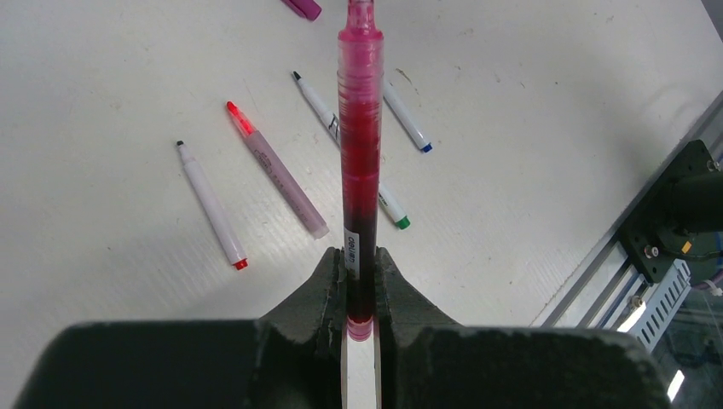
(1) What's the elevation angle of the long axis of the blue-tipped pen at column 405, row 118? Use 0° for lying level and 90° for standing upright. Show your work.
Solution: Ends: lower column 427, row 152; upper column 382, row 82
Axis, upper to lower (right, down, forward): (0.56, 0.83, 0.07)
Up: (0.37, -0.13, -0.92)
Result: 2 deg
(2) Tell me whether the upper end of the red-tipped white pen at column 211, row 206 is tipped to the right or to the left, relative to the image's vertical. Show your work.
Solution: Ends: upper column 178, row 141; lower column 242, row 268
Result: to the left
